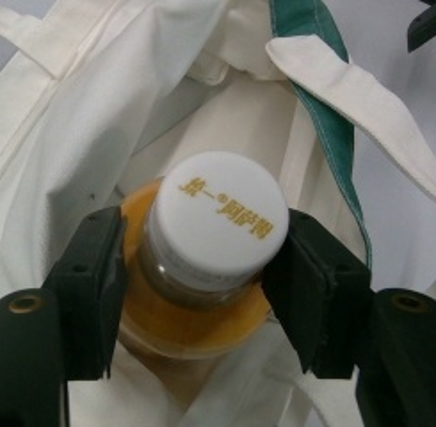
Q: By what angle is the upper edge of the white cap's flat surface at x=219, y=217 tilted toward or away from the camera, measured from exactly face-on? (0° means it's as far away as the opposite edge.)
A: away by 19 deg
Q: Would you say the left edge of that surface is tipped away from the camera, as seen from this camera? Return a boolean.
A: false
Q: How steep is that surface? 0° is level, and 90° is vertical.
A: 2 deg
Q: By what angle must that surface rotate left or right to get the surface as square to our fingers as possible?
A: turn it left by 7 deg
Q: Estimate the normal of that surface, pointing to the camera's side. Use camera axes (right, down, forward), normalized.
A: x=0.23, y=-0.32, z=-0.92
